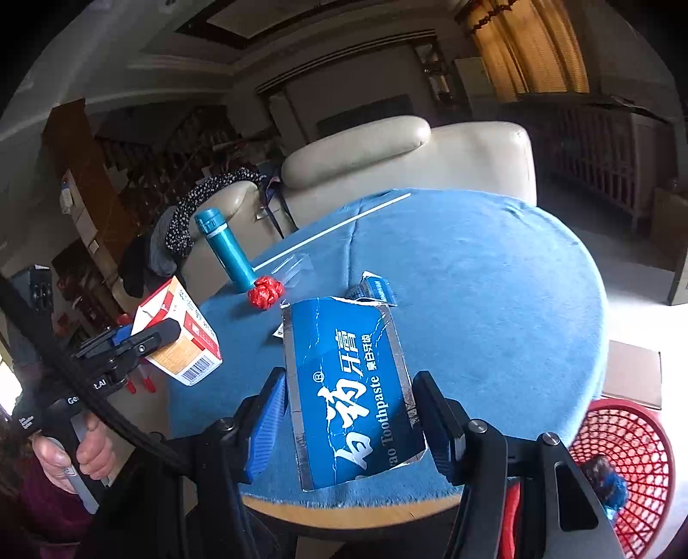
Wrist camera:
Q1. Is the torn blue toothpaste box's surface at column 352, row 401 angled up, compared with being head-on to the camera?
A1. Yes

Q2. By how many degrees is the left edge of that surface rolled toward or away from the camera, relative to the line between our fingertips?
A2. Toward by 6°

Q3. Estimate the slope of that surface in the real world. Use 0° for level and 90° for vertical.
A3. 31°

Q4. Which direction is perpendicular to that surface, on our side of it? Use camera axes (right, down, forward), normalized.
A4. (0.09, -0.66, -0.74)

